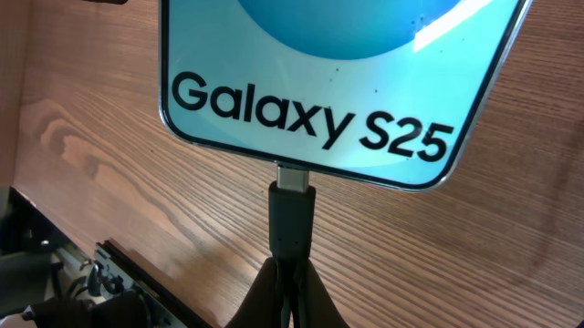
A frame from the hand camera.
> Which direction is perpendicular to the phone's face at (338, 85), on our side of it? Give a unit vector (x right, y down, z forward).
(-0.14, 0.35, -0.93)
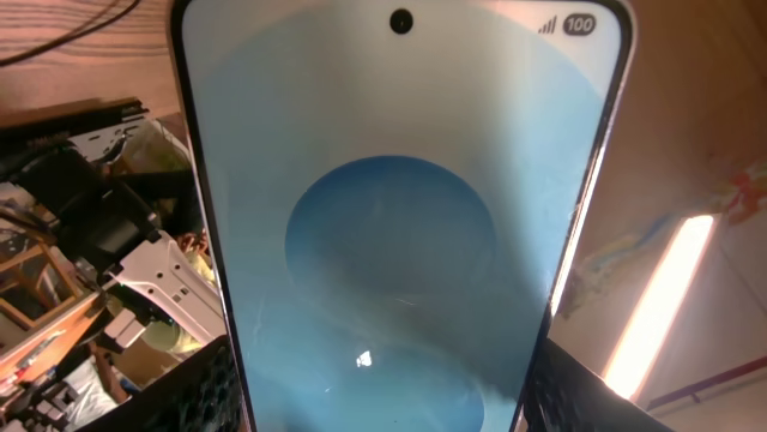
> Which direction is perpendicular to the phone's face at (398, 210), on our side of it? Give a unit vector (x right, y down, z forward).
(-0.04, 0.41, -0.91)
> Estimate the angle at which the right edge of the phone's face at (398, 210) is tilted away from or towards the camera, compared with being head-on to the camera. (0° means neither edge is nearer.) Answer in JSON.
{"direction": "none", "degrees": 0}
